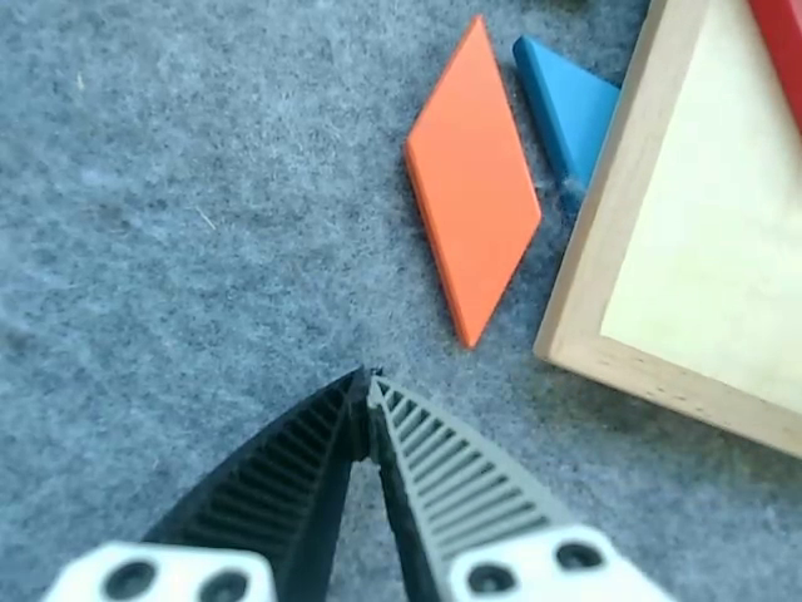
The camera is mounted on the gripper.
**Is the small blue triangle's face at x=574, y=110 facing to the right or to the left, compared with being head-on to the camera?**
right

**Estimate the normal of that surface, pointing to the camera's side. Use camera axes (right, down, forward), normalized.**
[0.17, -0.02, -0.98]

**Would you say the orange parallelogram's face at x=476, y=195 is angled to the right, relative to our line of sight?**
yep

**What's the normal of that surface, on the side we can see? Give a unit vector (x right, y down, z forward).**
[0.11, -0.03, -0.99]

